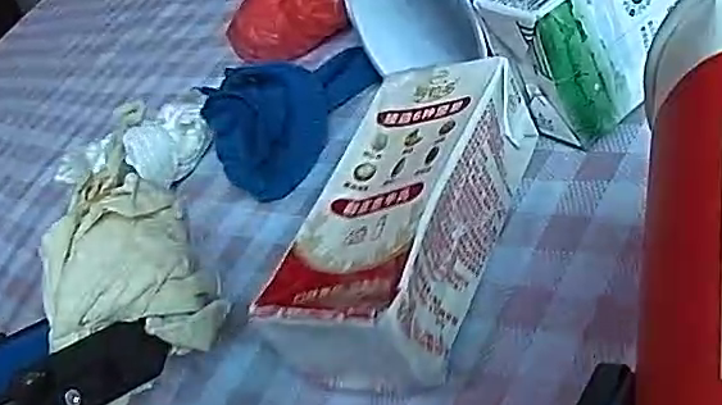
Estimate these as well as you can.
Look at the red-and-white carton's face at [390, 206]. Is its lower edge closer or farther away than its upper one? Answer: Closer.
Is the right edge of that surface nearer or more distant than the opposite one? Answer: Nearer.
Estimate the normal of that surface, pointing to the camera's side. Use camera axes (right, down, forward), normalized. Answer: x=-0.50, y=-0.69, z=-0.52
